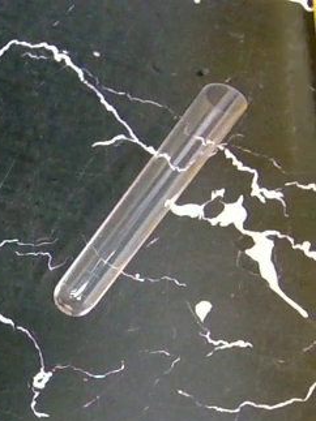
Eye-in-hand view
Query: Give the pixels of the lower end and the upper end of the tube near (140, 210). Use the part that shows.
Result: (62, 311) and (234, 88)
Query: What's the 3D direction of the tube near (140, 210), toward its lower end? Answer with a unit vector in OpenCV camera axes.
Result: x=-0.53, y=0.76, z=-0.37
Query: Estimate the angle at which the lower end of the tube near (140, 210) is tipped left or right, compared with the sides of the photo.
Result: Left by 38°
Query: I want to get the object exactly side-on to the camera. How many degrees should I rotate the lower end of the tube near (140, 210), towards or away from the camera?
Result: Turn it away from the camera by 22°
